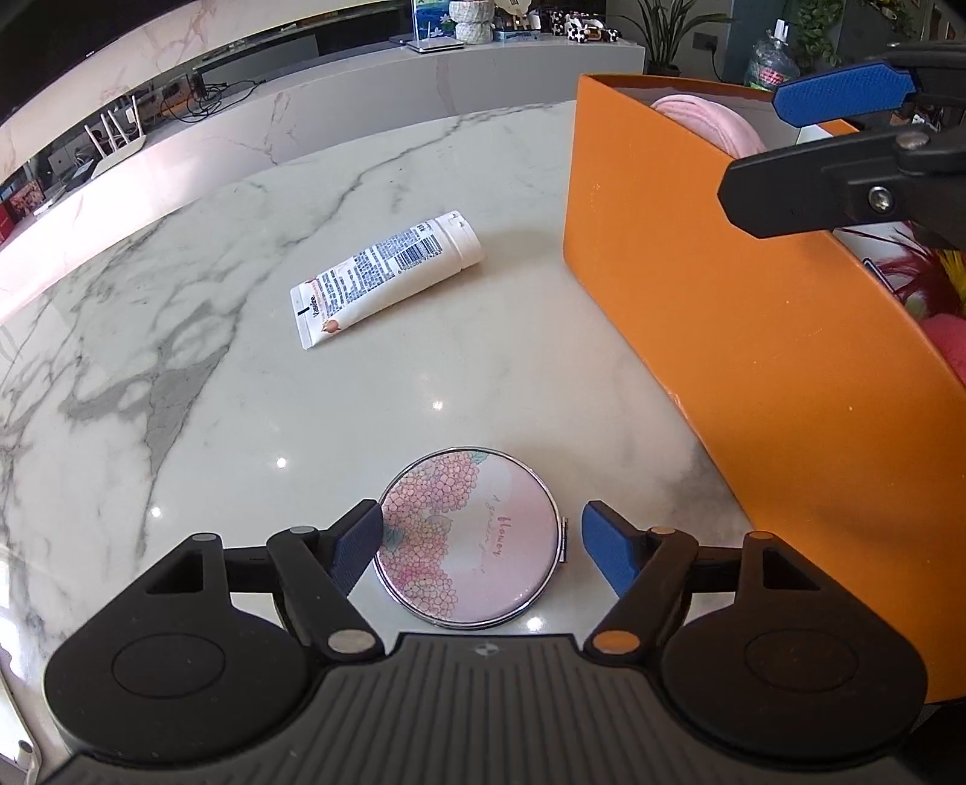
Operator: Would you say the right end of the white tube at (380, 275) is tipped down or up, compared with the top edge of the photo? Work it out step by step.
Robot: Ends: right (474, 230); left (290, 324)
Result: up
